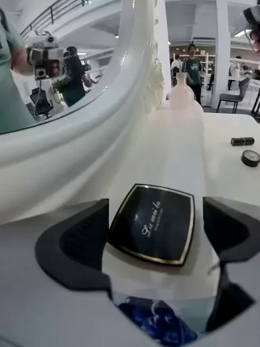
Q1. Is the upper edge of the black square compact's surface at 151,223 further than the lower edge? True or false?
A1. true

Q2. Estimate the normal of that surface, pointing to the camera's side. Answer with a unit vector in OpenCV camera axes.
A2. [-0.23, -0.64, -0.73]

